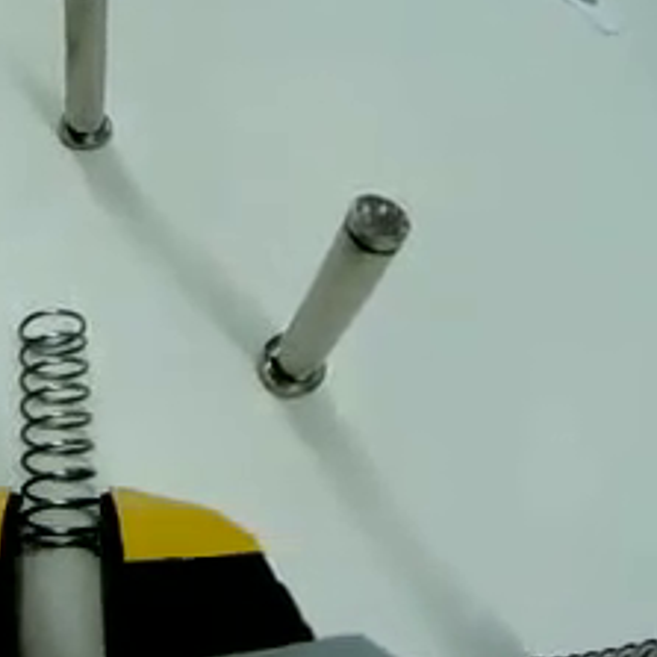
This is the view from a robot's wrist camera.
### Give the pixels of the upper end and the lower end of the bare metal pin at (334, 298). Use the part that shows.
(390, 199) and (273, 393)

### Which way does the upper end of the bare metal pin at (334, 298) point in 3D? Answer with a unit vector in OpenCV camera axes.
(0.32, -0.49, -0.81)

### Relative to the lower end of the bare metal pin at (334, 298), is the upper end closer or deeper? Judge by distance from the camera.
closer

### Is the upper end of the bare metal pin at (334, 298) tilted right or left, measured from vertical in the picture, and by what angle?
right by 31°

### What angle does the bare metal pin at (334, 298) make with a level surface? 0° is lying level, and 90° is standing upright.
90°

